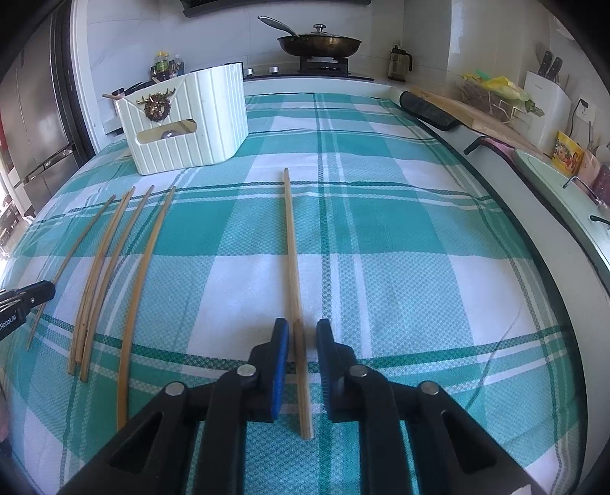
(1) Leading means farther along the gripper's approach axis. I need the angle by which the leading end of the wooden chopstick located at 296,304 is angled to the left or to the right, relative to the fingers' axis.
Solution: 6 degrees left.
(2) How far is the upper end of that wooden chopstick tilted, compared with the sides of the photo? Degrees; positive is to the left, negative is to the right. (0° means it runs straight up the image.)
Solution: 5
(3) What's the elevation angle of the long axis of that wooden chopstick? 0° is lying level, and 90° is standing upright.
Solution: 0 degrees.
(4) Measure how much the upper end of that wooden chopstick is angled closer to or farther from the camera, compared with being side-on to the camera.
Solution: 43 degrees farther.
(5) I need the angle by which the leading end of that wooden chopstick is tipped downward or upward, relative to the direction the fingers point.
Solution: 36 degrees up.
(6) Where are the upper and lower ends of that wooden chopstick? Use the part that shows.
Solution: 286,168 and 308,439
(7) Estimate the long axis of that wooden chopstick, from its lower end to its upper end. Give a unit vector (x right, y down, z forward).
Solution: (-0.09, -0.73, 0.68)
